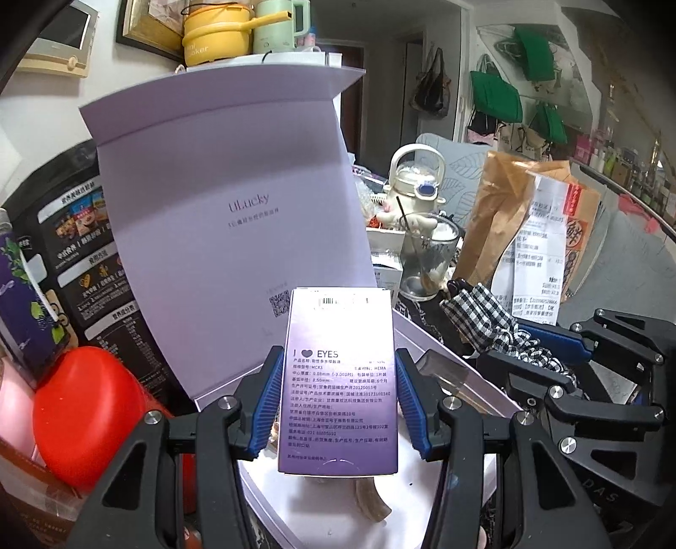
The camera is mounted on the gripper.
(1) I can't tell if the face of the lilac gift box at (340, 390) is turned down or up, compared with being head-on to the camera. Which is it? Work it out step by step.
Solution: Normal (right, down, forward): (0.02, -0.57, -0.82)
Result: Up
